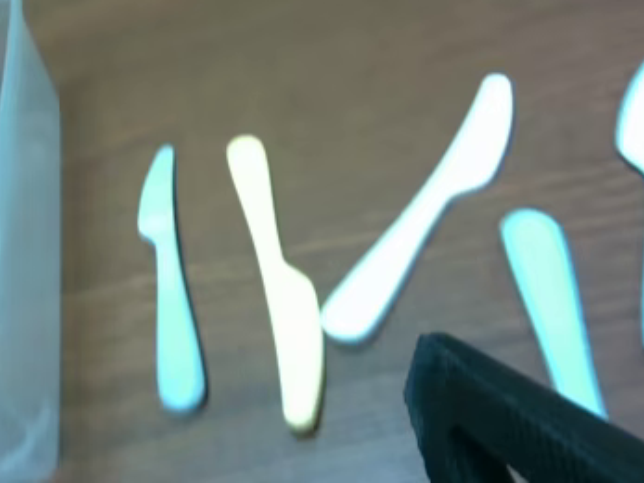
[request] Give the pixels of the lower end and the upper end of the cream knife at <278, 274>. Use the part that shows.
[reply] <322, 429> and <238, 137>
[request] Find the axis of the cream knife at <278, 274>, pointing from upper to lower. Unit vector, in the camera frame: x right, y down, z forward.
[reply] (0.26, 0.74, -0.62)
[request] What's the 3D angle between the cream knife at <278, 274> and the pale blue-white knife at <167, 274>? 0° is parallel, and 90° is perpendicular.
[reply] 1°
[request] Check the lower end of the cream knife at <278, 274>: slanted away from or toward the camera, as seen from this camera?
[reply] toward
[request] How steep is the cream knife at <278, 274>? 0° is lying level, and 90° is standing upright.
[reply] 1°
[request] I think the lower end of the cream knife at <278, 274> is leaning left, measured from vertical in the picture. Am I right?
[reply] no
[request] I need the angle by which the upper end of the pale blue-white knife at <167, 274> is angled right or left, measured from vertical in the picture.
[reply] 8° left
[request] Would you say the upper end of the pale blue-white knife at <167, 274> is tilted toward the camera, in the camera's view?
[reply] no
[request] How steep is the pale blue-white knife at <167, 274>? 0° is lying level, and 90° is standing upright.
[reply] 0°
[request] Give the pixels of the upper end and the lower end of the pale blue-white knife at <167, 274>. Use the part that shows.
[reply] <150, 147> and <186, 411>
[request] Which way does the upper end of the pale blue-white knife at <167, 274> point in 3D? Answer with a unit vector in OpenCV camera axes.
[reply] (-0.27, -0.74, 0.61)
